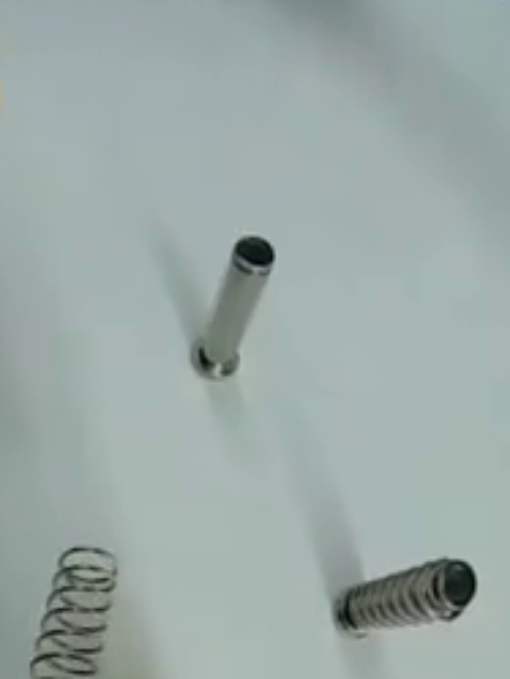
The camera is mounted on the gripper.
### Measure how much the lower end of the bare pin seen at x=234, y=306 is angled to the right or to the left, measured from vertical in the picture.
Left by 21 degrees

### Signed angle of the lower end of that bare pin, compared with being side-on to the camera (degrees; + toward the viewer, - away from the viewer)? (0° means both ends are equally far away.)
-53

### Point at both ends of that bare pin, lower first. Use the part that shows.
x=206, y=375 and x=260, y=237

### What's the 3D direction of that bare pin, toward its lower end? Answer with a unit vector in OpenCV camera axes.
x=-0.27, y=0.53, z=0.81

